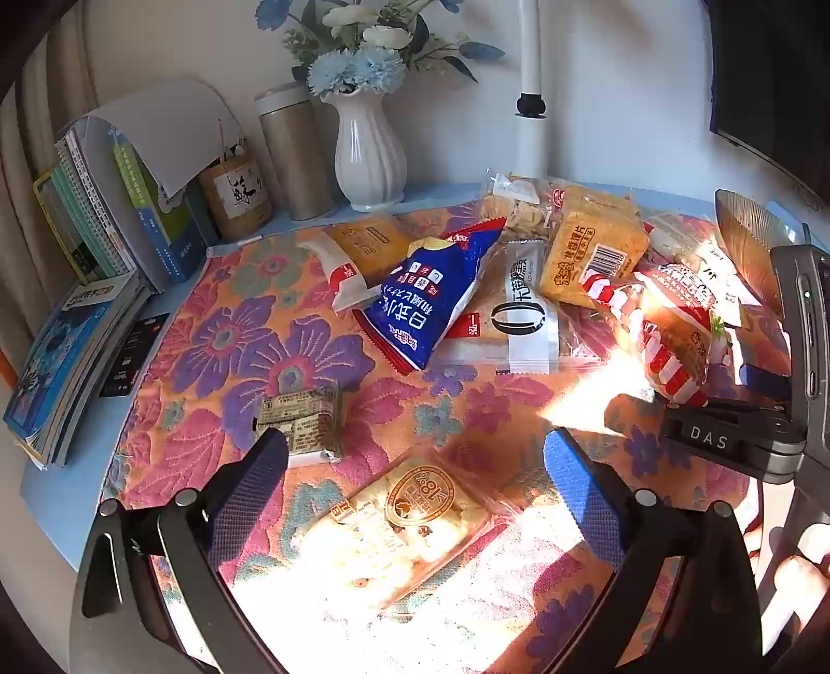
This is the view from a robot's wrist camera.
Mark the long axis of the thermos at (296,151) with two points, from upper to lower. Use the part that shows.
(282,85) and (313,218)
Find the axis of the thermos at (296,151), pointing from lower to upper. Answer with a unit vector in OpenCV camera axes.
(-0.07, -0.67, -0.74)
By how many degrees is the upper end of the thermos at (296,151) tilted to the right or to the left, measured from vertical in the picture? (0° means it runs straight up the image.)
To the left by 13 degrees
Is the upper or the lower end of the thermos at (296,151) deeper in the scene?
The lower end
